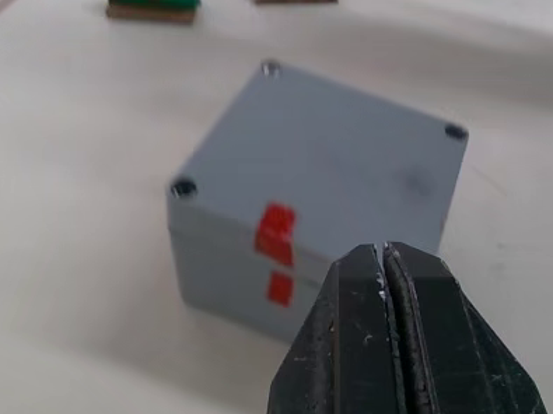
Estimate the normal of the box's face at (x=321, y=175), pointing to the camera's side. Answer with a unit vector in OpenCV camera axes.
[0.09, -0.63, -0.77]
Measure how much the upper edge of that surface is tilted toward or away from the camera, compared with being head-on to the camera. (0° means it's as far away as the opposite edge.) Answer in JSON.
{"direction": "away", "degrees": 43}
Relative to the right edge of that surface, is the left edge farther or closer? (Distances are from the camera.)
closer
